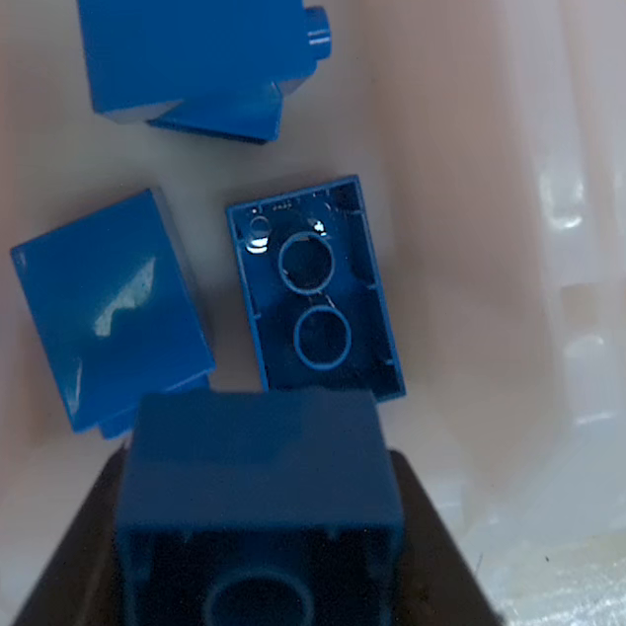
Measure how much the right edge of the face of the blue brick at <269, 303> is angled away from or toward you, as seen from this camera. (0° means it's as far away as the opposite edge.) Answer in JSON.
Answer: {"direction": "away", "degrees": 1}
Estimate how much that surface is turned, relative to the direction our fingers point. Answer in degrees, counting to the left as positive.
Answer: 1
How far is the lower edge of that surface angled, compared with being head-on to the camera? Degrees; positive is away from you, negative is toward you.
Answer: 12
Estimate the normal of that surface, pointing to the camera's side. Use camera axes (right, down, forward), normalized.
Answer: x=0.08, y=0.22, z=-0.97
